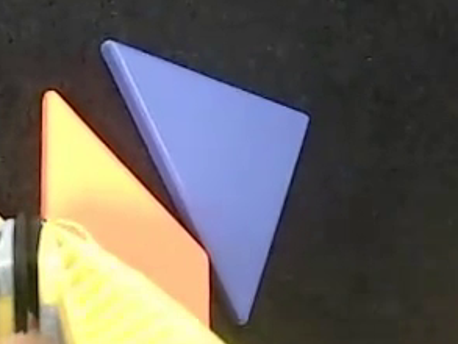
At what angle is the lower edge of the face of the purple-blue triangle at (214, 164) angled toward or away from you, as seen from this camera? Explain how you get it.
Normal (right, down, forward): [0.32, -0.05, -0.95]
Result: 4° toward
